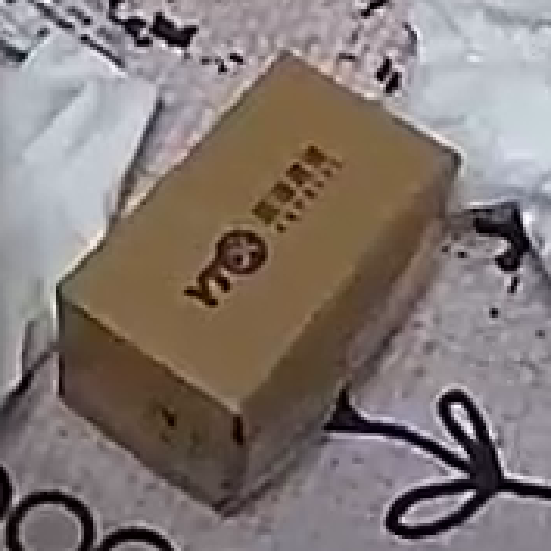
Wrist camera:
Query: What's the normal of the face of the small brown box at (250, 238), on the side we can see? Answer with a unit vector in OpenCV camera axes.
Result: x=0.10, y=-0.48, z=-0.87
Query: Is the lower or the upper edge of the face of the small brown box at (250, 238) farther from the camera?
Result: Upper
